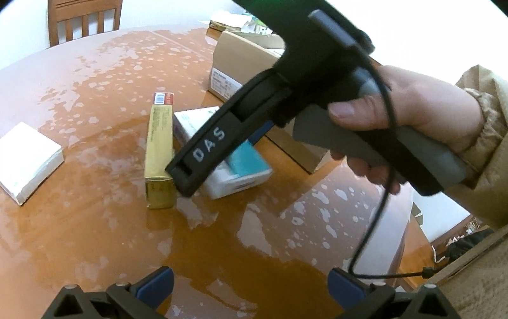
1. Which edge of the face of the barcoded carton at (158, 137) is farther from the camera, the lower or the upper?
the upper edge
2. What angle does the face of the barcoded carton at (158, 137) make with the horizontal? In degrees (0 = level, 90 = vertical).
1°
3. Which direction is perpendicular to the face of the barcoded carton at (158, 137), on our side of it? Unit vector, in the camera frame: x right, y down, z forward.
[0.32, -0.70, -0.63]
